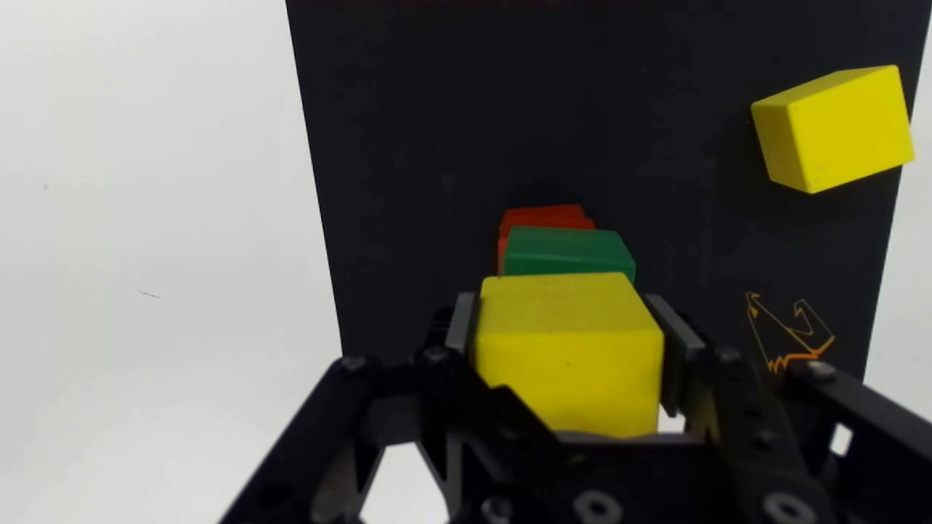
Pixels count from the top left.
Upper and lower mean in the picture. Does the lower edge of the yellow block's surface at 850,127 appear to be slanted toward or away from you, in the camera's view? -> away from me
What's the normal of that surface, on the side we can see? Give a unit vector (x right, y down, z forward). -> x=-0.16, y=0.35, z=-0.92
